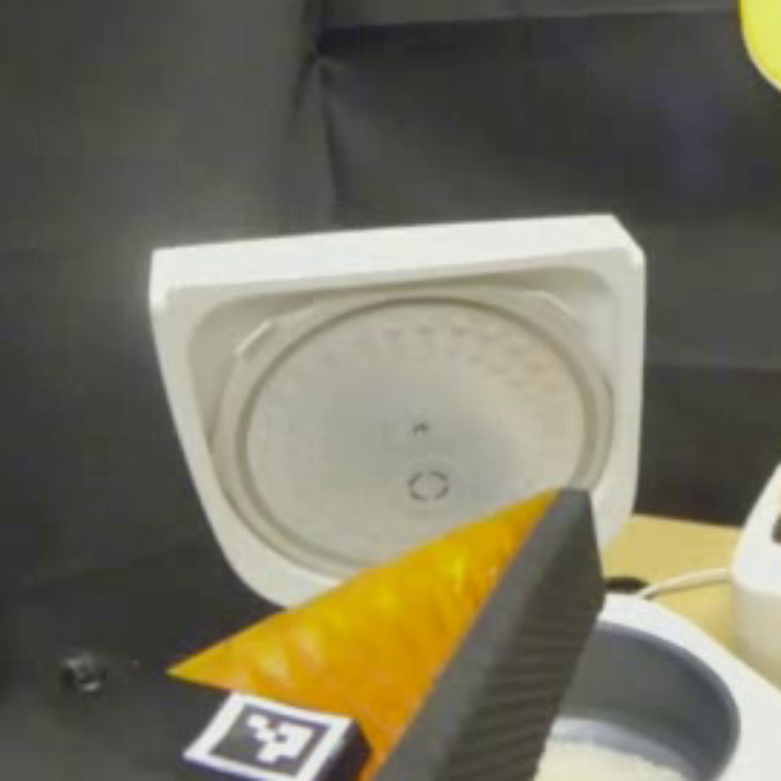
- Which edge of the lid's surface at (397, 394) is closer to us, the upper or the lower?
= The upper edge
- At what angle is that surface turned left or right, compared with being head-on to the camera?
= 18° right
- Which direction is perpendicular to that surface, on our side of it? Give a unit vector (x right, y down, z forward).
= x=0.25, y=0.56, z=-0.79
